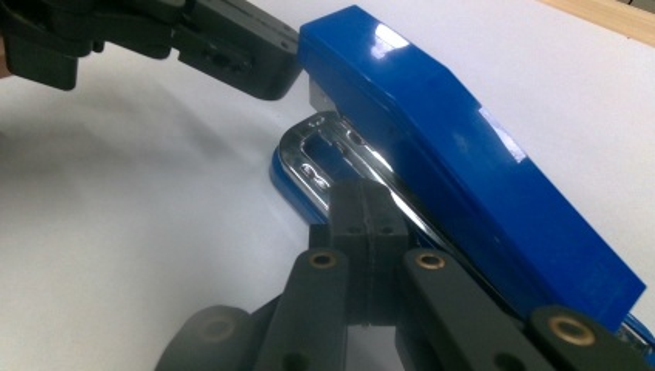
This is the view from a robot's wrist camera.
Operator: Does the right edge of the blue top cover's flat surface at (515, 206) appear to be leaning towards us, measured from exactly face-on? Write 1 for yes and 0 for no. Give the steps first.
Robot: Normal (right, down, forward): x=0.08, y=-0.33, z=-0.94
Result: 0
